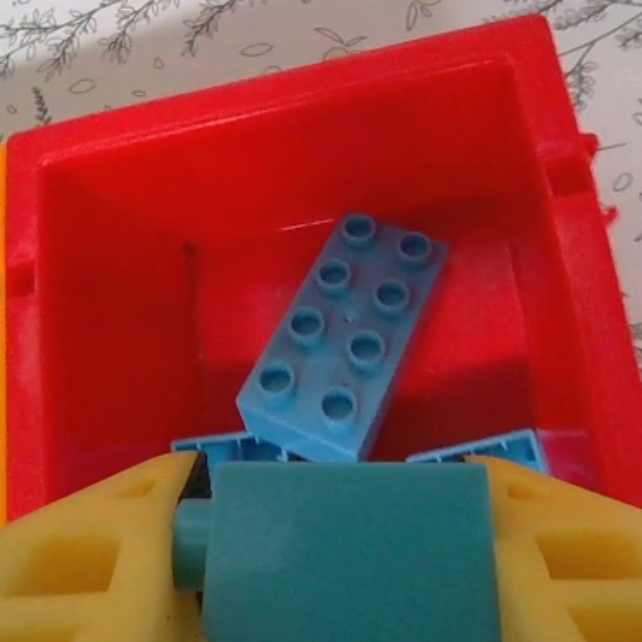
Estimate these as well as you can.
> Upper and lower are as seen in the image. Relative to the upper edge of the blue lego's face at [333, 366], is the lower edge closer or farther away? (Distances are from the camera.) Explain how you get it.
Normal (right, down, forward): [-0.03, -0.43, -0.90]
Result: closer
